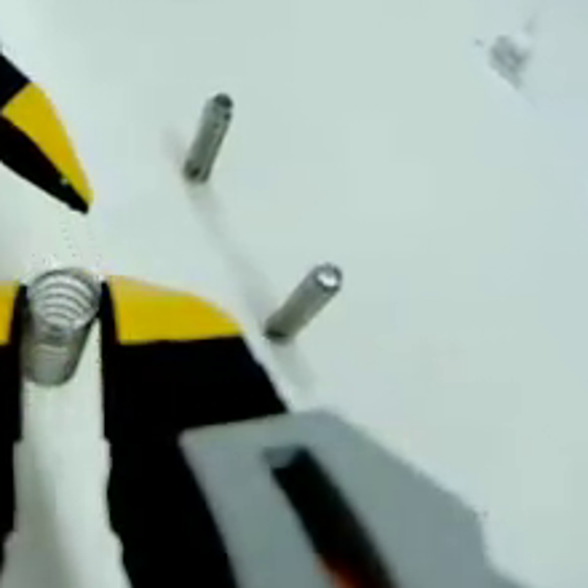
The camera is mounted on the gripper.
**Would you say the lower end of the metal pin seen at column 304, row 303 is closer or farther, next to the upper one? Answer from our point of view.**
Farther.

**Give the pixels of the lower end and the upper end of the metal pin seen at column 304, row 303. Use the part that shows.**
column 269, row 339 and column 337, row 267

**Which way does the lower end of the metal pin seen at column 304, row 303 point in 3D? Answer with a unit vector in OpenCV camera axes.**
(-0.39, 0.45, 0.80)

